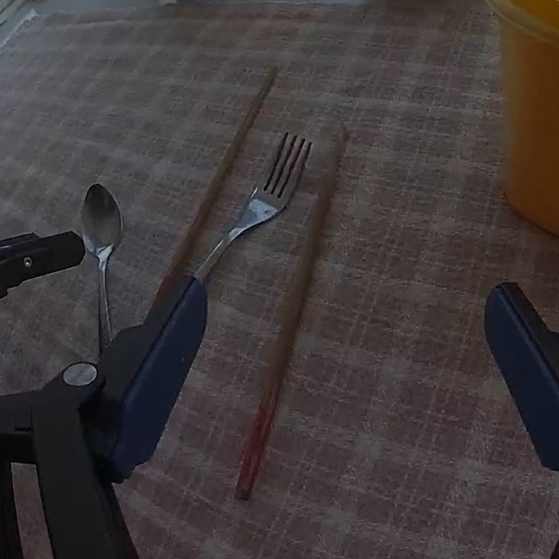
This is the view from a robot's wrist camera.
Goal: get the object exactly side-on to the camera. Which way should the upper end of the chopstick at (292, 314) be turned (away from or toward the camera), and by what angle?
turn it 18 degrees toward the camera
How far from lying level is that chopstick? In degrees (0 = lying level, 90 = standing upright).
1 degree
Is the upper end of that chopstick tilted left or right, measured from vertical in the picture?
right
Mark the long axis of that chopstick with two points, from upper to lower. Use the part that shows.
(343, 127) and (241, 499)
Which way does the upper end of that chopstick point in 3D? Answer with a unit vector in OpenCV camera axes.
x=0.27, y=-0.91, z=0.33
